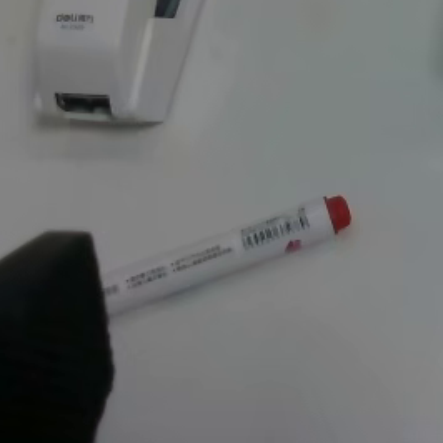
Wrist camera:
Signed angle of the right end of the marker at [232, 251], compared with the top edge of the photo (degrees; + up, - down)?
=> 20
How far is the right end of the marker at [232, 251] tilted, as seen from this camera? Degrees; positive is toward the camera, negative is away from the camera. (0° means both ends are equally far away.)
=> 2
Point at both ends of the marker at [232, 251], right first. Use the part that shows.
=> [349, 208] and [104, 298]
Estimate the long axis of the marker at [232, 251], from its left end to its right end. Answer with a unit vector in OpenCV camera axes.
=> [0.95, -0.32, -0.04]
